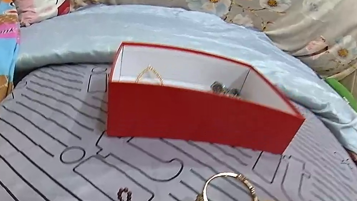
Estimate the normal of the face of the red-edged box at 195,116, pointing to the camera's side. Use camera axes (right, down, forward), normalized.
[0.13, 0.50, -0.86]
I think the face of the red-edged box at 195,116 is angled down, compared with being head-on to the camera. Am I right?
Yes
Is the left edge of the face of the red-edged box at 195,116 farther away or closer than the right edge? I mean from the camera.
Closer
